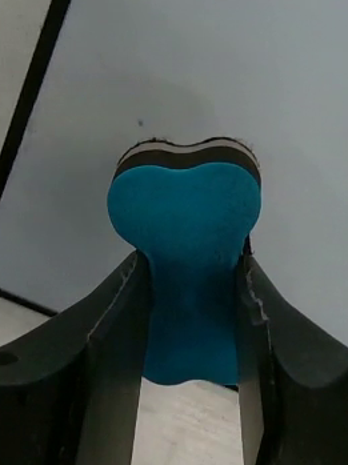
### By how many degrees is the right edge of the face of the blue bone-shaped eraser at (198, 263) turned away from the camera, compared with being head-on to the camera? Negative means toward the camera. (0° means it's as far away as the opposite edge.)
-1

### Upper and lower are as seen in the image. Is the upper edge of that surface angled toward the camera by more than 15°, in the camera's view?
Yes

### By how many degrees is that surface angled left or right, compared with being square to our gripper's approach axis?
1° right

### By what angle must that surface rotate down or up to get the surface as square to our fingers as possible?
Turn it 24° down

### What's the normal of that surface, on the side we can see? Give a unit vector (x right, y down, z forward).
(-0.06, 0.49, -0.87)

